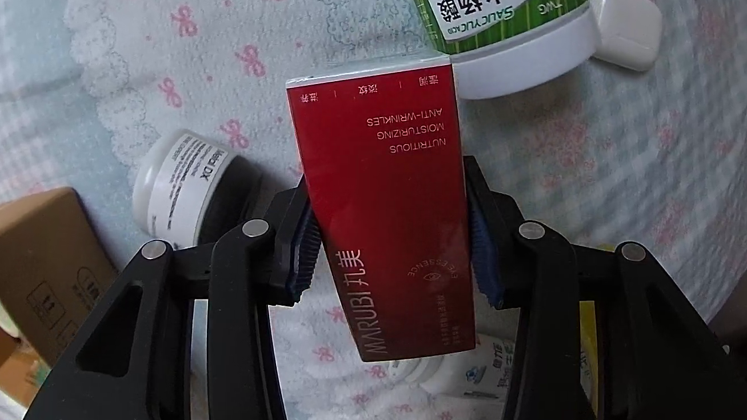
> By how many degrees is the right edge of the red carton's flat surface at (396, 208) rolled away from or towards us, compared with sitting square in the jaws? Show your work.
Normal (right, down, forward): (-0.07, 0.49, -0.87)
Line between the fingertips: (1.00, 0.01, -0.05)
Result: 2° towards.
